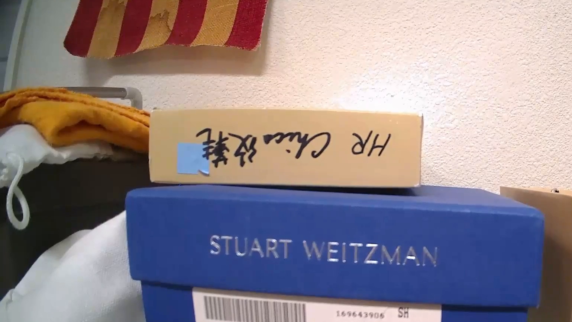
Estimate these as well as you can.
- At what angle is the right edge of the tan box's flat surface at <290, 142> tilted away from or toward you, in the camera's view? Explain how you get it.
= Normal (right, down, forward): (-0.29, 0.03, -0.96)
Result: 16° toward
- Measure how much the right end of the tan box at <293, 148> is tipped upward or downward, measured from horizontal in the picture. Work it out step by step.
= Ends: right <421, 154>; left <148, 147>
Result: 1° down
